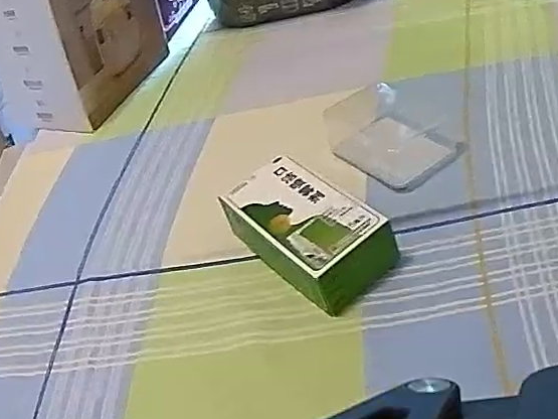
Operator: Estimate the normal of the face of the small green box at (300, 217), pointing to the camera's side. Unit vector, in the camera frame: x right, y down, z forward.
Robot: x=-0.32, y=-0.74, z=-0.59
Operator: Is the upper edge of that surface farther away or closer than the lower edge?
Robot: farther away
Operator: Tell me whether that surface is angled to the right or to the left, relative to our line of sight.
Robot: to the left
